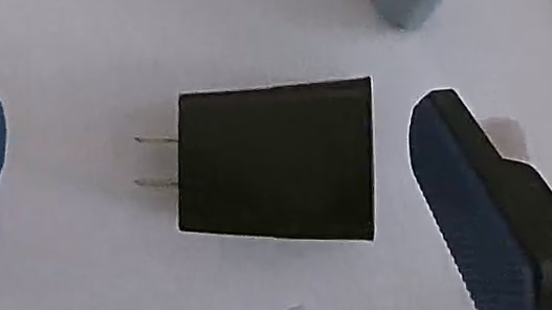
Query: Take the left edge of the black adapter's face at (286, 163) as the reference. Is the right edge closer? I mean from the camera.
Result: Yes
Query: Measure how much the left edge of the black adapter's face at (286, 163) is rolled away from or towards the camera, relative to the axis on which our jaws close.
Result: 18 degrees away
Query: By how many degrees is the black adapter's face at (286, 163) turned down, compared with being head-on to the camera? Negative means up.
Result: 3
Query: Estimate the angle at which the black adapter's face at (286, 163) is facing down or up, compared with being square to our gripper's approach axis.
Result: 33 degrees up
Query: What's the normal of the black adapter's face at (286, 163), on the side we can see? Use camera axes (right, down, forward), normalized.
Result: (-0.19, 0.05, -0.98)
